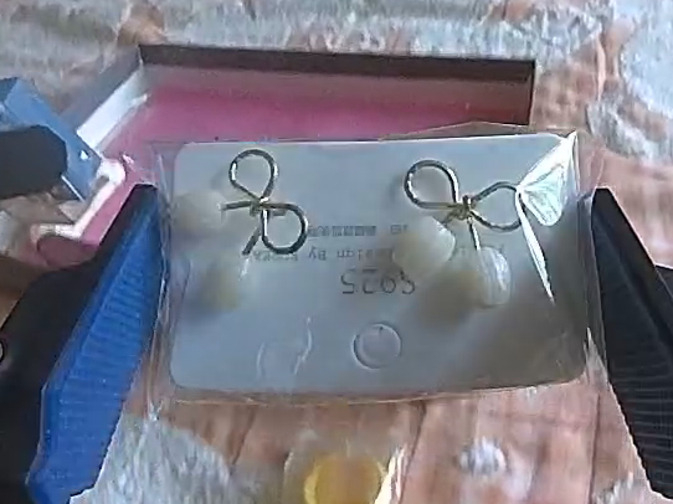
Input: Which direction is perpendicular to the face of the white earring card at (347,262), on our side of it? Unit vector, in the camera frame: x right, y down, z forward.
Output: [-0.08, -0.17, -0.98]
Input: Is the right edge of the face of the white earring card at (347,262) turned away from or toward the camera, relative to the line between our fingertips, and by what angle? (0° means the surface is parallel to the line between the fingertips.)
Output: toward by 2 degrees
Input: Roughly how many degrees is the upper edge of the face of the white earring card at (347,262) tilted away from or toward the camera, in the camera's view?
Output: away by 9 degrees
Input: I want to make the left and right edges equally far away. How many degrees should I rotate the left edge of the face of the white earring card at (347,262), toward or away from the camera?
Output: turn it toward the camera by 4 degrees
